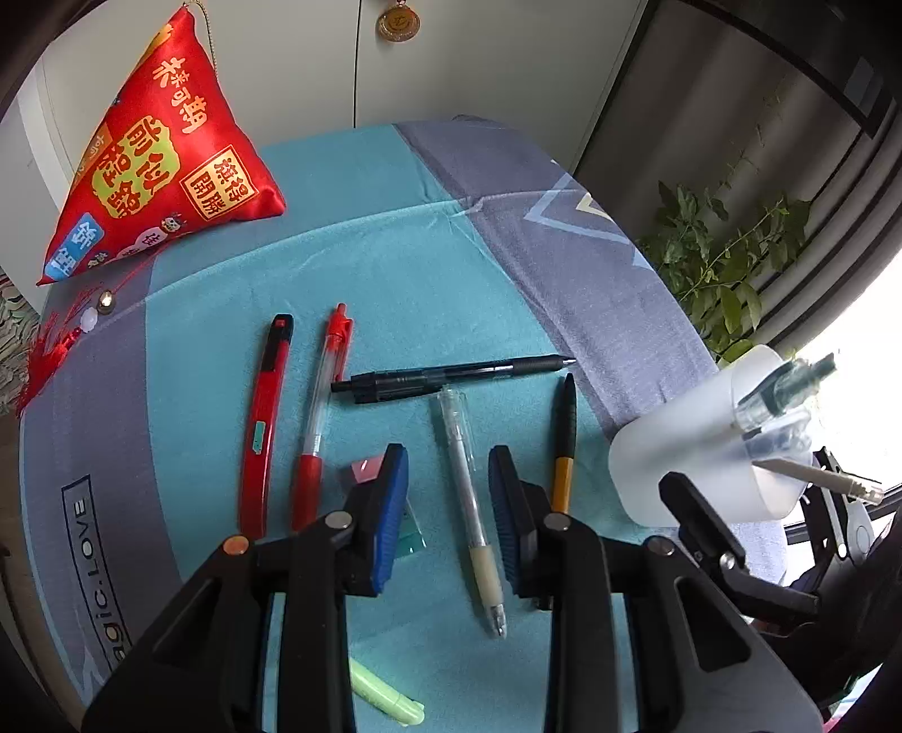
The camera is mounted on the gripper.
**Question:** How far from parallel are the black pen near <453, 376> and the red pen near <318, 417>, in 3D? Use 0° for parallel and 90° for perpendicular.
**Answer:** 71 degrees

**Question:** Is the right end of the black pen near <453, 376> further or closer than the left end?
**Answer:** Further

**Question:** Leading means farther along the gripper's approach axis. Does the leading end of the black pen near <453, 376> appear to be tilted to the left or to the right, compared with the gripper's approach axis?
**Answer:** Right

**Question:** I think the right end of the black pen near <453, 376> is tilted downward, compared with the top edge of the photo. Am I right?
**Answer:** Nope

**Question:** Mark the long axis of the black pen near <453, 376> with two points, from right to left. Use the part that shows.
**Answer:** <575, 358> and <331, 394>

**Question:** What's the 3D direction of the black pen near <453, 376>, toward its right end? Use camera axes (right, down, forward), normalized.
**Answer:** x=0.93, y=-0.13, z=0.33

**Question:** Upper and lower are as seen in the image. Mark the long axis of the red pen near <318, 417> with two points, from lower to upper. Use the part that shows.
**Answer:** <300, 532> and <345, 304>

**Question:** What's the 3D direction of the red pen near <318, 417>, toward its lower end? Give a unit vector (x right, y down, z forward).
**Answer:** x=-0.05, y=0.88, z=-0.48

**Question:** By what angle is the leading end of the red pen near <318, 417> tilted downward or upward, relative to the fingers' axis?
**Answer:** 46 degrees up

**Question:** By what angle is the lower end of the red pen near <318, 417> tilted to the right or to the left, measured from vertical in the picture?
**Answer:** 11 degrees left

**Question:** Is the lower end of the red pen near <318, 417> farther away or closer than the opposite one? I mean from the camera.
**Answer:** Closer

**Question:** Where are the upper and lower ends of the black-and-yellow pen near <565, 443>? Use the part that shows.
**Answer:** <567, 372> and <559, 513>

